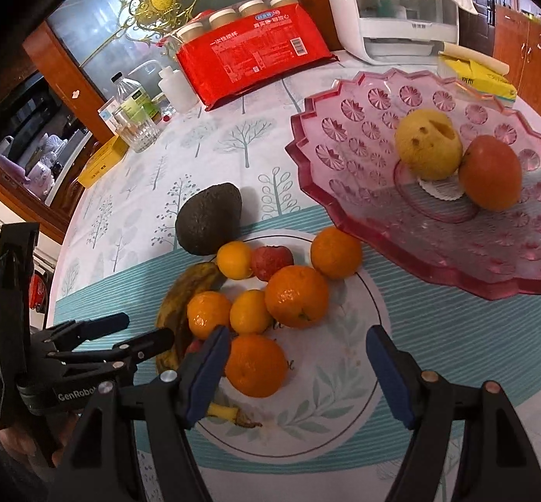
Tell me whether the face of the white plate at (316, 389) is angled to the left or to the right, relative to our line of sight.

to the left

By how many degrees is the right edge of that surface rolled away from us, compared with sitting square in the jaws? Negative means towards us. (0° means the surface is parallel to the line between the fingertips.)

-13

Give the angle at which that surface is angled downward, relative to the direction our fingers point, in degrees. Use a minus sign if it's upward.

-38

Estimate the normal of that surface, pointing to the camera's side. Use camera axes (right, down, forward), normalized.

(-0.33, -0.44, -0.84)

